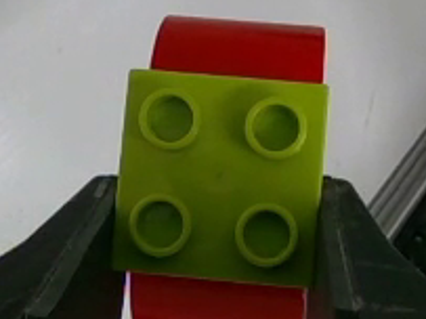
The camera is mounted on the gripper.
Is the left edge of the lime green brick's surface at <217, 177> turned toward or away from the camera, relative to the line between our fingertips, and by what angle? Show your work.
Normal (right, down, forward): x=-0.10, y=-0.03, z=-1.00
Line between the fingertips: x=1.00, y=0.01, z=-0.03
Result: Away by 4°.
